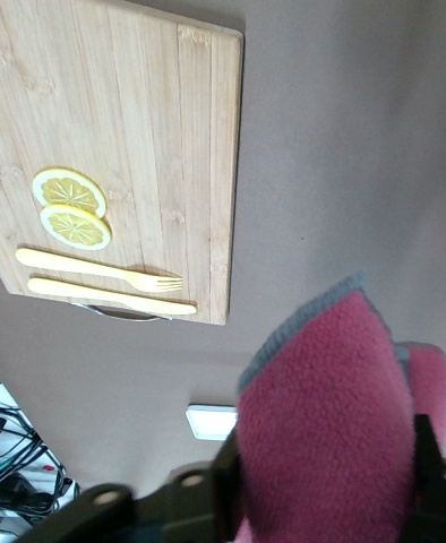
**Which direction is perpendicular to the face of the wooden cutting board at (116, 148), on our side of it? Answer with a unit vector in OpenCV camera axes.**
[-0.20, 0.71, -0.67]

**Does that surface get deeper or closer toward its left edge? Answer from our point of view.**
deeper

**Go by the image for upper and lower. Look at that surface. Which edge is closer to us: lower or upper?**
upper

